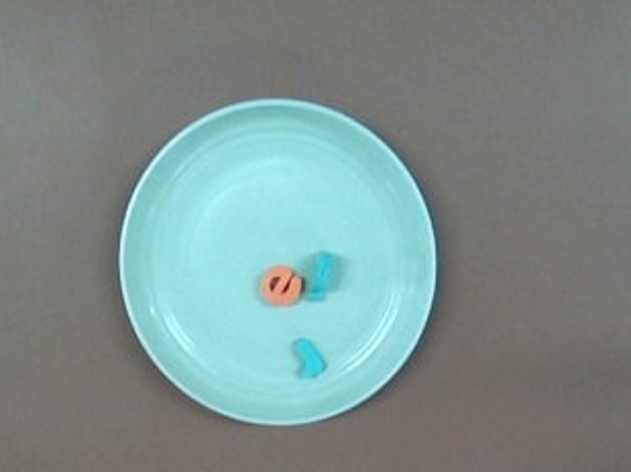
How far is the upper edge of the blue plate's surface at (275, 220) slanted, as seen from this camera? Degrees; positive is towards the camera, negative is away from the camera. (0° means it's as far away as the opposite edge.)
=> 2
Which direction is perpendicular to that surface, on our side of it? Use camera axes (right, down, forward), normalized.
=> [0.02, 0.05, -1.00]
